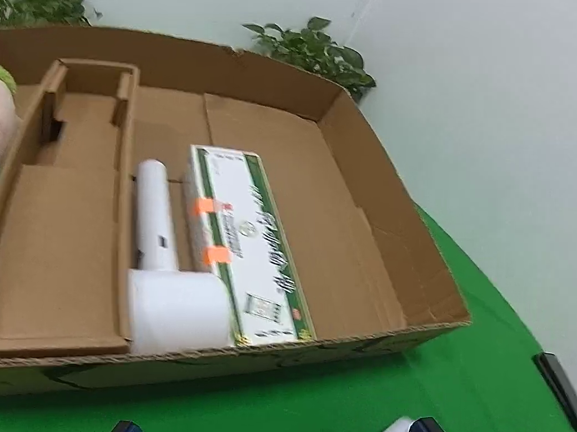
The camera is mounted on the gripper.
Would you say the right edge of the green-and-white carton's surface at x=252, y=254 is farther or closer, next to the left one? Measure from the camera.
farther

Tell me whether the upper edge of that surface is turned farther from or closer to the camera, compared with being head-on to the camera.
farther from the camera

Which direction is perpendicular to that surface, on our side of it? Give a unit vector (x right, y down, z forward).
(0.48, -0.62, -0.63)

